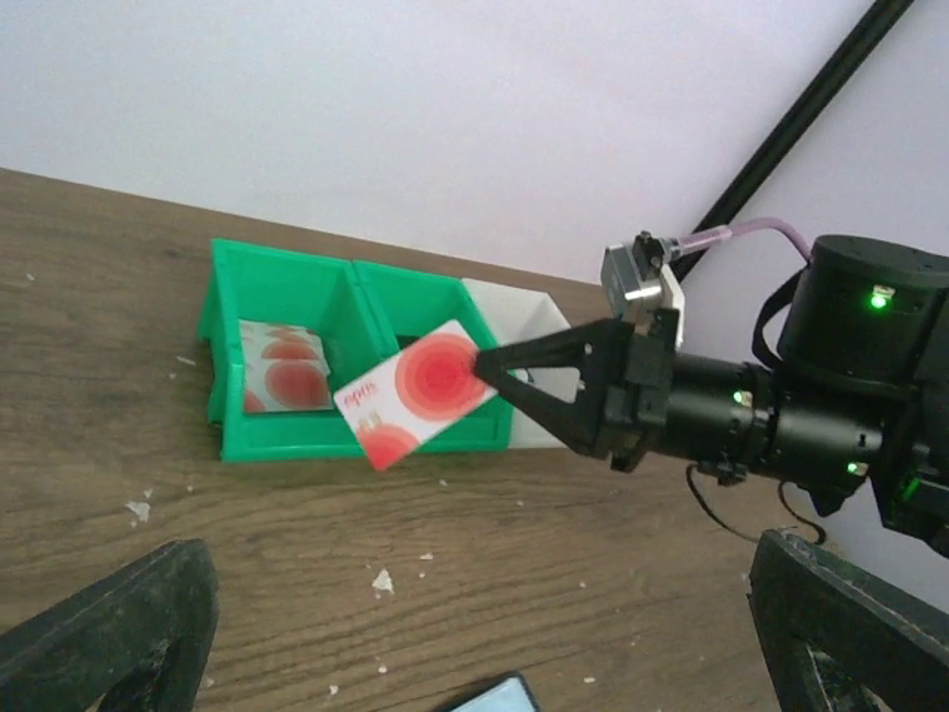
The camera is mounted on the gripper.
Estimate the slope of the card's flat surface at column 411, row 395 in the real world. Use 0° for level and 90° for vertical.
43°
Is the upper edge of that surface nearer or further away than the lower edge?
further away
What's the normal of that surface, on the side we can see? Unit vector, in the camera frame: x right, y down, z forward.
[-0.06, -0.34, -0.94]
